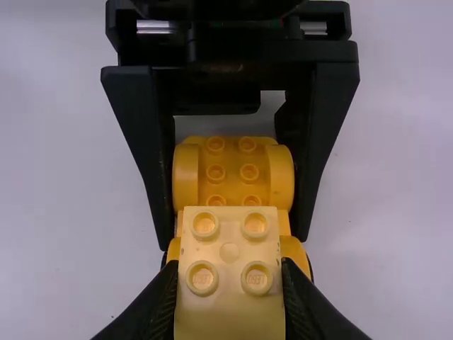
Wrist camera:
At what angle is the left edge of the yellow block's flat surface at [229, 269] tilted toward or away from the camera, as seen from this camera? 0 degrees
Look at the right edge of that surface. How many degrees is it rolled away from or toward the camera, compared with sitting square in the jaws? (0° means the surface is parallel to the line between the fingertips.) 0 degrees
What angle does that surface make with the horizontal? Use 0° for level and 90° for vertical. 1 degree
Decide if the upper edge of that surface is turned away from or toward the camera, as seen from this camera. Away from the camera
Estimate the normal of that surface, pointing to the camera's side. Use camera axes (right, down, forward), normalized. x=-0.01, y=-0.48, z=-0.88
